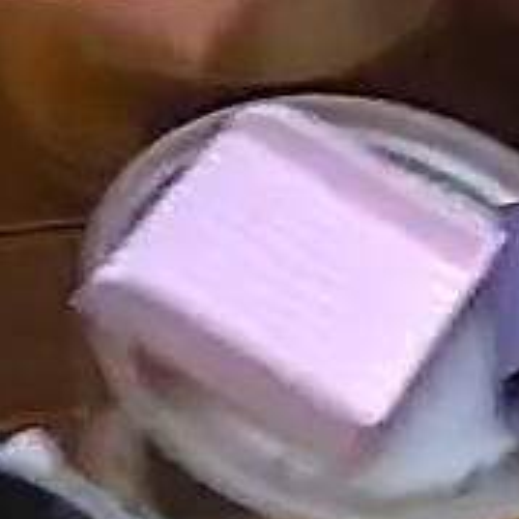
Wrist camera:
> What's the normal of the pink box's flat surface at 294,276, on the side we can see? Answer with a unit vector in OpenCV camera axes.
(0.20, -0.69, -0.69)
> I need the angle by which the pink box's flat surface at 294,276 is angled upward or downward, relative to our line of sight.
Upward by 45 degrees
